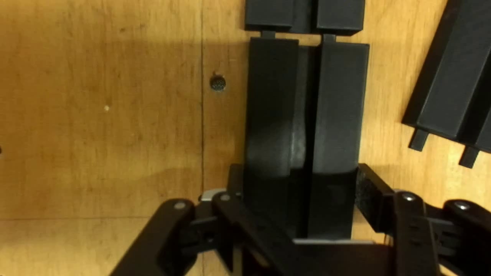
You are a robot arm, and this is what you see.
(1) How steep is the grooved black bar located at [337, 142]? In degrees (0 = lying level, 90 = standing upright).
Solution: 2 degrees.
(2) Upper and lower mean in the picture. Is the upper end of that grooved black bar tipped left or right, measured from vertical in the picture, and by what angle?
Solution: Right by 5 degrees.
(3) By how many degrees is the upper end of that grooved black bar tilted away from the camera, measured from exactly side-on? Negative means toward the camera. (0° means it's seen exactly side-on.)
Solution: -4
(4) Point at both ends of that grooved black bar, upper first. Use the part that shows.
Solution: [345, 42] and [329, 240]
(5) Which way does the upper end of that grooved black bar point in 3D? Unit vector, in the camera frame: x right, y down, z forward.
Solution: x=0.05, y=-1.00, z=-0.07
